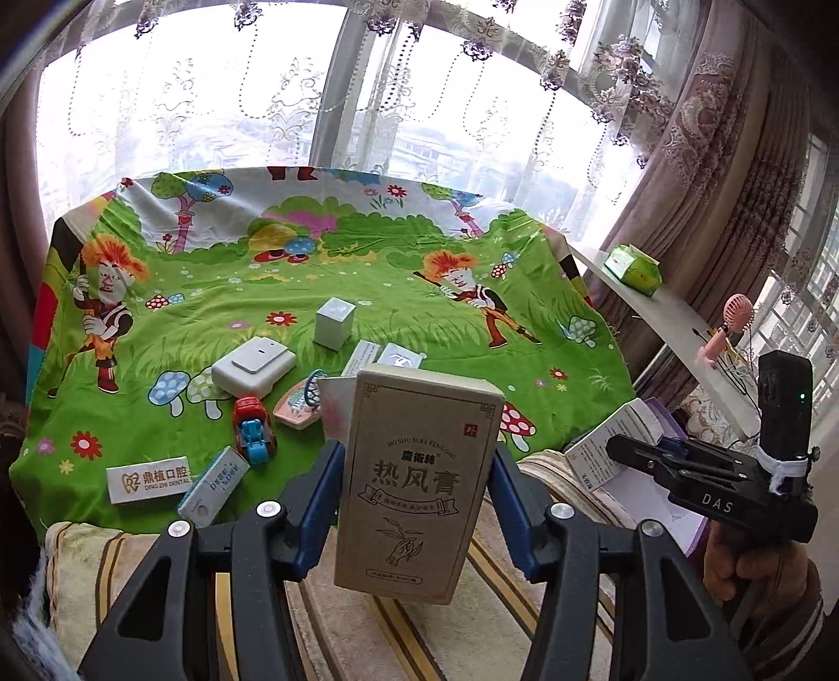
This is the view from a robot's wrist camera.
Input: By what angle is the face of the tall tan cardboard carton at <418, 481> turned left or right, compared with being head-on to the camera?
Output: 7 deg left
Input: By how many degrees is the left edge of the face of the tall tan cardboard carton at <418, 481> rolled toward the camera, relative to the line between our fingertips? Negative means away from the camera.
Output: -8
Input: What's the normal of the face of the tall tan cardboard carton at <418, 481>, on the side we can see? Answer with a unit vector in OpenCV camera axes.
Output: [-0.11, -0.02, -0.99]
